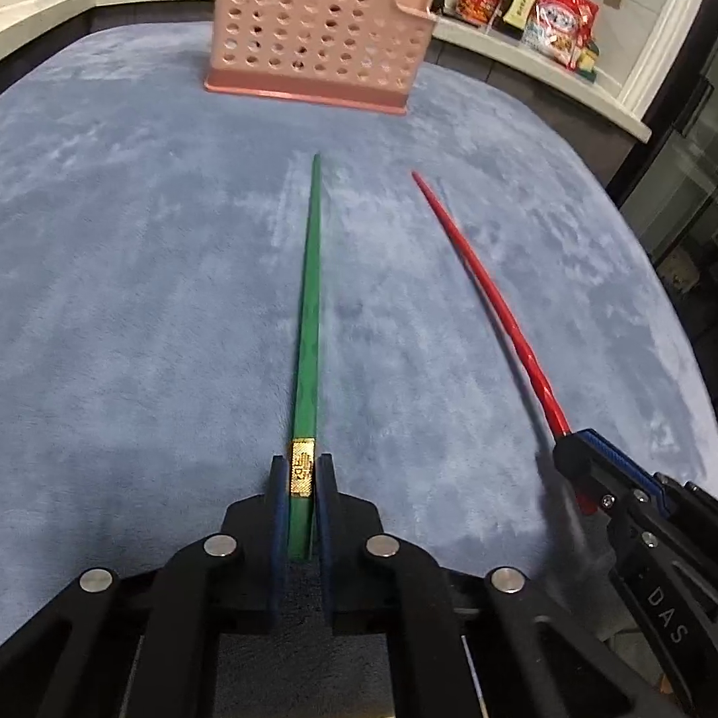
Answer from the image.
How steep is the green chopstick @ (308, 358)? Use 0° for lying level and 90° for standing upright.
3 deg

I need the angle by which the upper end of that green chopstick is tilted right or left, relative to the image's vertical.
2 deg right

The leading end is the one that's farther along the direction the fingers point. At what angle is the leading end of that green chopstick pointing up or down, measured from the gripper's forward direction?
40 deg up

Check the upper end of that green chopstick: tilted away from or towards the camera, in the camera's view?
away from the camera

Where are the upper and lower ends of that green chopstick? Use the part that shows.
(316, 154) and (298, 561)

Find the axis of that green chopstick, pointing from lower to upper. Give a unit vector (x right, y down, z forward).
(-0.04, -0.82, 0.57)

